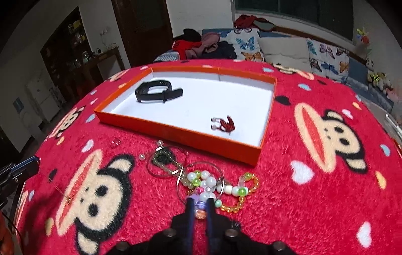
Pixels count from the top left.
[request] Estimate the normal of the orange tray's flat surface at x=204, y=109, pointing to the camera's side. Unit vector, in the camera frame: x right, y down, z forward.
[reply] x=-0.11, y=-0.74, z=-0.66
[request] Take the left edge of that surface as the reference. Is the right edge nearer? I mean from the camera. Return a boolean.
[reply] true
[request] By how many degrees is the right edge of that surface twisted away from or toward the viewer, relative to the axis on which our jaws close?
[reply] 7 degrees toward
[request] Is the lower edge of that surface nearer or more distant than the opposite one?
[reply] nearer
